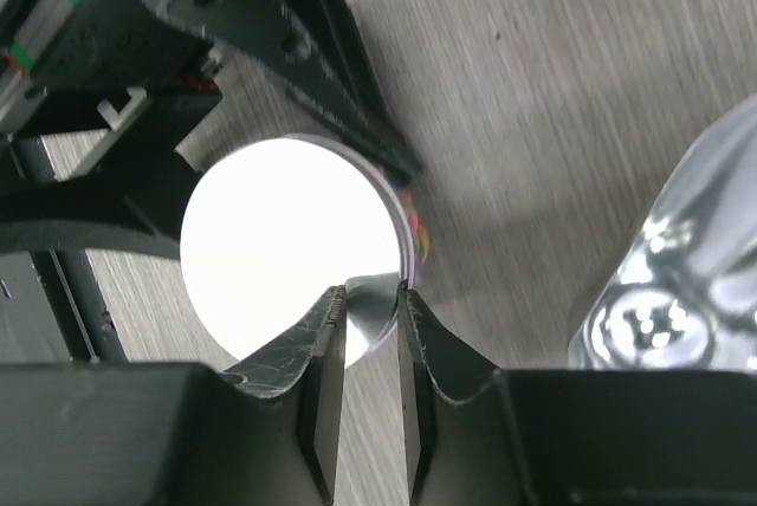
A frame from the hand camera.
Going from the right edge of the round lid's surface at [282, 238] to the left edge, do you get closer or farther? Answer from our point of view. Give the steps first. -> Normal (right, down, forward): (-0.27, 0.15, -0.95)
Result: Farther
